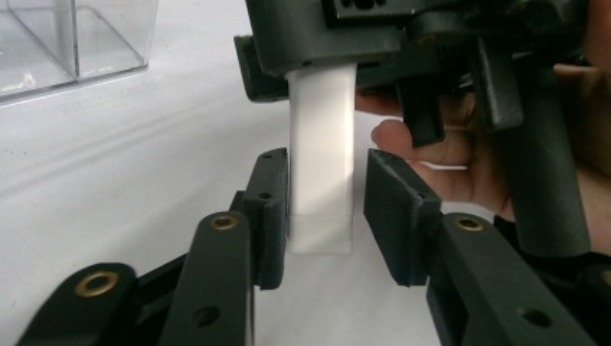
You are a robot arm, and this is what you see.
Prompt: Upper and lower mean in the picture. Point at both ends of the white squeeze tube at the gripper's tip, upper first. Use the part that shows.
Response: 321,64 and 320,253

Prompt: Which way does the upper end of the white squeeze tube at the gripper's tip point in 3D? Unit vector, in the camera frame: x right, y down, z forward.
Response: x=0.00, y=-0.99, z=-0.12

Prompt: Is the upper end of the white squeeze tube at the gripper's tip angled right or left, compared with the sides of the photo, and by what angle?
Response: 0°

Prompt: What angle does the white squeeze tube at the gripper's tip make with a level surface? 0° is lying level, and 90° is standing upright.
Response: 40°

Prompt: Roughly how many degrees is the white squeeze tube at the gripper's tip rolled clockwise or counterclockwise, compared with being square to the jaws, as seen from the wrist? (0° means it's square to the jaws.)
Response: 0°

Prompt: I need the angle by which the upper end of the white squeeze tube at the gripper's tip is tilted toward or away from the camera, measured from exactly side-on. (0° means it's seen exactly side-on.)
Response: 5° toward the camera

